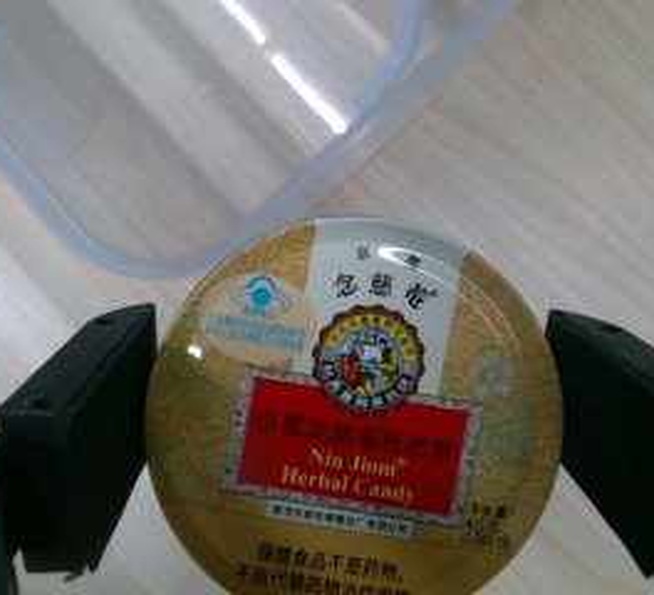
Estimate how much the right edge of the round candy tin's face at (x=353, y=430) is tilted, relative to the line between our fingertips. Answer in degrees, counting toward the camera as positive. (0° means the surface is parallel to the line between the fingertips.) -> 2
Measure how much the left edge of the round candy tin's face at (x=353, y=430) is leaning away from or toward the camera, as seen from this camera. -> Toward the camera by 5°.
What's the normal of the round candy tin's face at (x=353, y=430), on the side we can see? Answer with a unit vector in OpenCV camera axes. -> [0.04, 0.02, -1.00]
